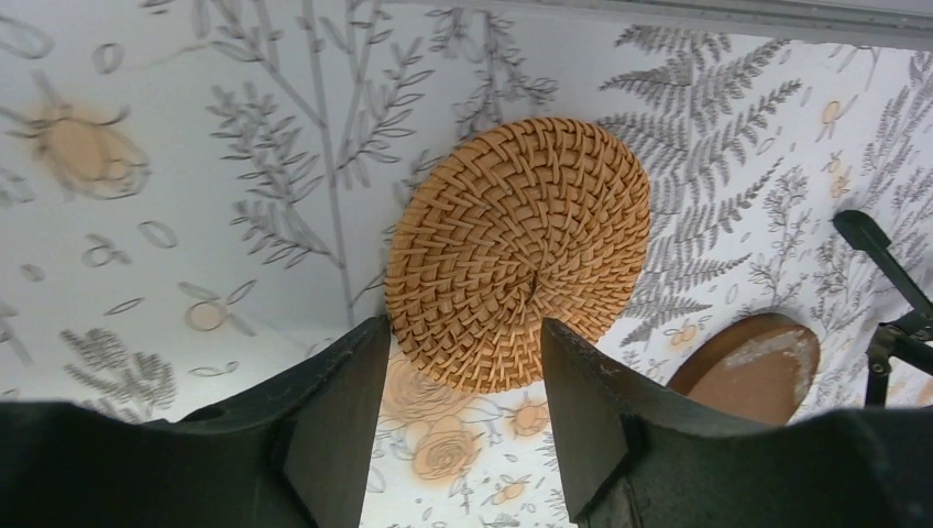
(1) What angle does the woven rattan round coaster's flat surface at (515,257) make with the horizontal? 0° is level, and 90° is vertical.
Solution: 3°
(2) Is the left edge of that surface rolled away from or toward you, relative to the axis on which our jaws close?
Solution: Toward me
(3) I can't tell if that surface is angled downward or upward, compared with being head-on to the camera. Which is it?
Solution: Downward
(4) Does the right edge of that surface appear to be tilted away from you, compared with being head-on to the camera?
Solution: Yes
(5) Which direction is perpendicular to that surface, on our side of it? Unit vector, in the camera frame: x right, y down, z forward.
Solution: (0.34, 0.40, -0.85)
